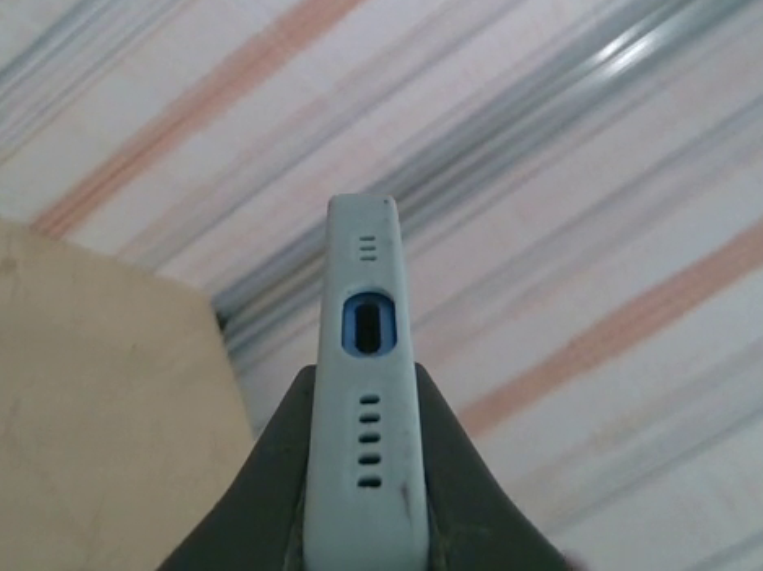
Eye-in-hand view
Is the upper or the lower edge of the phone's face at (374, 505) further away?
The upper edge.

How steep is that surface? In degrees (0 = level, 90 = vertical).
59°.

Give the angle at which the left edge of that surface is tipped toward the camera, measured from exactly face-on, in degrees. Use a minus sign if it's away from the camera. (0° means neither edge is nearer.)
-3

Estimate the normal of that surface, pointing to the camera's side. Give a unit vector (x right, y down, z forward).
[-0.05, -0.75, -0.66]

